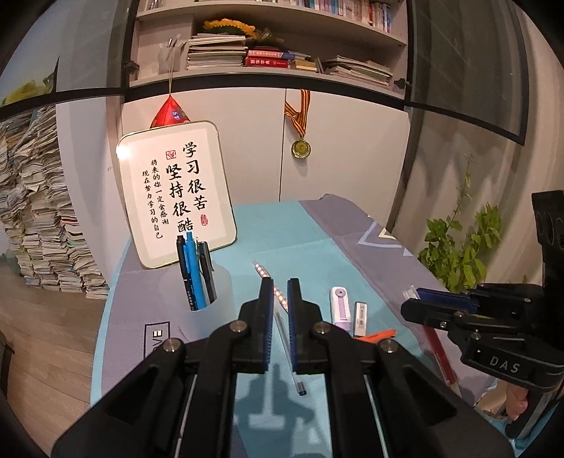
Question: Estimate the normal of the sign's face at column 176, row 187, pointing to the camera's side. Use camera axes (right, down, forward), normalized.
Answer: [0.52, 0.07, -0.85]

